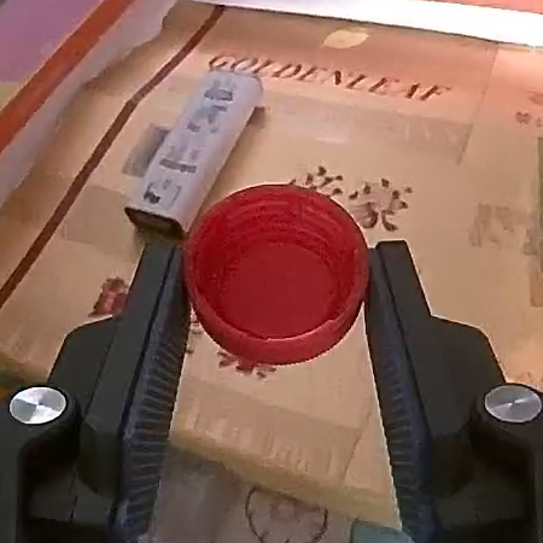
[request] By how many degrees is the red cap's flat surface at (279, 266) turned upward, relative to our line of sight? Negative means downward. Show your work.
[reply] Normal (right, down, forward): (-0.09, -0.26, -0.96)
Result: 15
